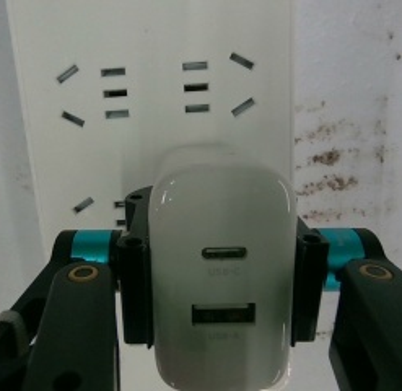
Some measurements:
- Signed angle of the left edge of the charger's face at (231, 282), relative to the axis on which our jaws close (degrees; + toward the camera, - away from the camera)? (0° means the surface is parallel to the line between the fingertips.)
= -2
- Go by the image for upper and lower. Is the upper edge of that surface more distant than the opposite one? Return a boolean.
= false
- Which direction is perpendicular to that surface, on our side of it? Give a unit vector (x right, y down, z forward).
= x=0.06, y=0.20, z=-0.98
